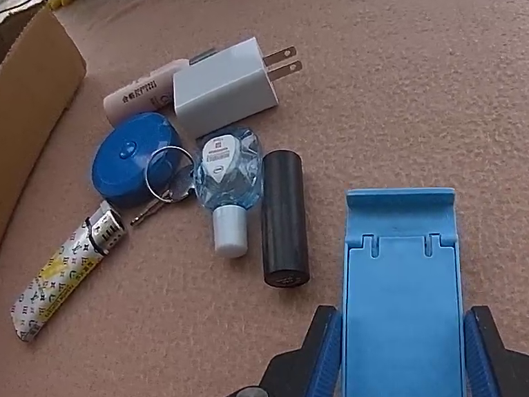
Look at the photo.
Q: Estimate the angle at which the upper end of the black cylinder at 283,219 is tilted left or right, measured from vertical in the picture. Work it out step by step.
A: Ends: upper 282,150; lower 285,288
Result: Left by 1 degree
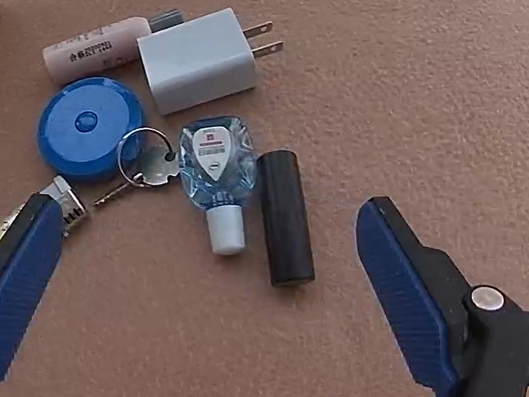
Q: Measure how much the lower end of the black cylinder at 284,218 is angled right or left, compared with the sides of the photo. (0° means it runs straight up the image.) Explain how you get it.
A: Ends: lower 292,286; upper 275,150
Result: Right by 7 degrees
